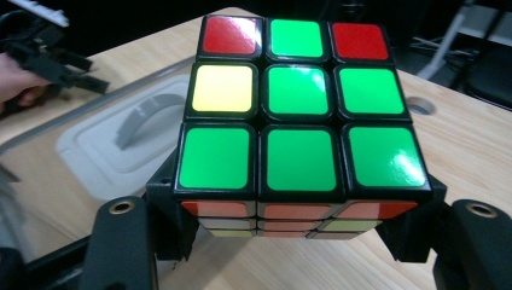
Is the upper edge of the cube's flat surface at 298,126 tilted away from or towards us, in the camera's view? away
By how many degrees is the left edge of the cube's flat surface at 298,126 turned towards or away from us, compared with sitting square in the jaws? towards by 1 degree
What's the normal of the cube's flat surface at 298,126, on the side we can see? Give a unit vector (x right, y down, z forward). x=0.03, y=-0.36, z=-0.93
